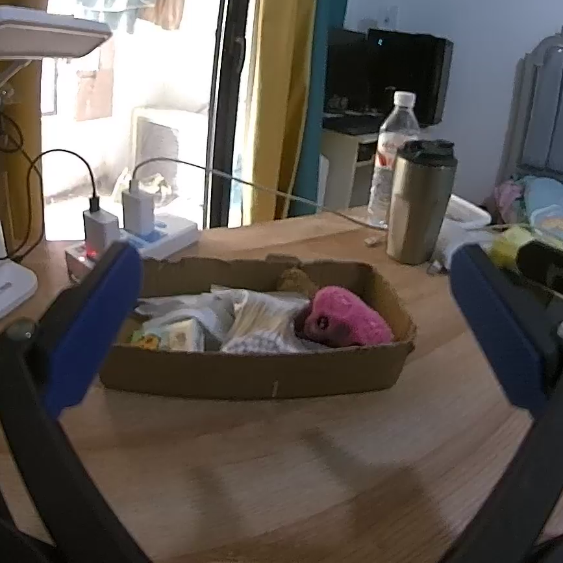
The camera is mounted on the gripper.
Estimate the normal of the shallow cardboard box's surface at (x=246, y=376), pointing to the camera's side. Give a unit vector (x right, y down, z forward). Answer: [0.11, 0.67, -0.73]
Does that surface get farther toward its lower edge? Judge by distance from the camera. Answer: Yes.
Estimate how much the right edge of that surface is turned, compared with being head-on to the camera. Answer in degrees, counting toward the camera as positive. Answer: -5
